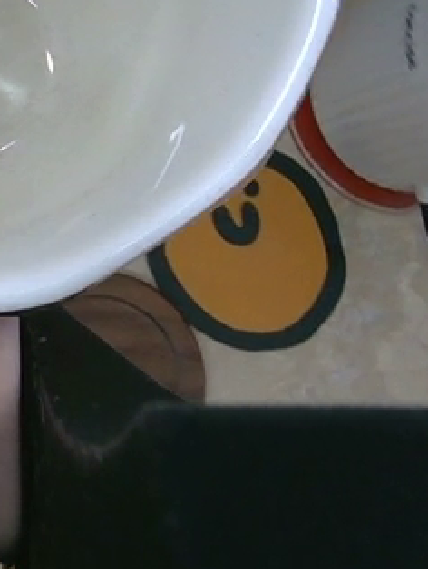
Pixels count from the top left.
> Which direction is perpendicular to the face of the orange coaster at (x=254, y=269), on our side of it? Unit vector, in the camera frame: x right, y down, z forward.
x=0.38, y=0.00, z=-0.92
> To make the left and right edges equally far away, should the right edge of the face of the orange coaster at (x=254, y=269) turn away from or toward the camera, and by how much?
turn it 25° toward the camera
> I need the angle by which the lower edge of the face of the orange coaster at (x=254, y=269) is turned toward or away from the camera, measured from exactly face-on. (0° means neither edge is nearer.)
1° toward the camera
